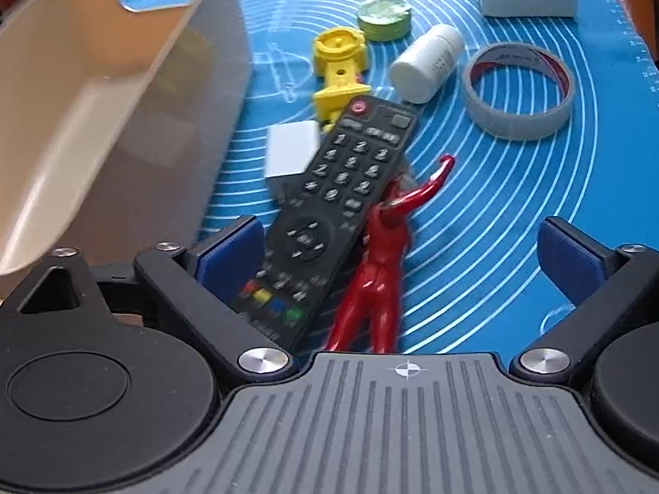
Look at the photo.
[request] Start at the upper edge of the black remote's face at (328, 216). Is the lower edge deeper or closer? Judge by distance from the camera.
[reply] Closer.
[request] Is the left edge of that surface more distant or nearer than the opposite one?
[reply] More distant.
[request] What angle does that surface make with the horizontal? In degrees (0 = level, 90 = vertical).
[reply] 11°.
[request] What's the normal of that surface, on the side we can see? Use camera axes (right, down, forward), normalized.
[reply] x=-0.28, y=-0.33, z=-0.90
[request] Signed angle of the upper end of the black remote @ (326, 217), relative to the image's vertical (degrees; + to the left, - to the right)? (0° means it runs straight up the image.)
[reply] -28
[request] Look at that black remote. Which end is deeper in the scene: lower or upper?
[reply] Upper.
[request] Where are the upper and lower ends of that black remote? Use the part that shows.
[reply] (390, 98) and (263, 337)
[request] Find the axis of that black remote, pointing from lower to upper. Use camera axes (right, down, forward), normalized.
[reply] x=0.45, y=-0.87, z=0.18
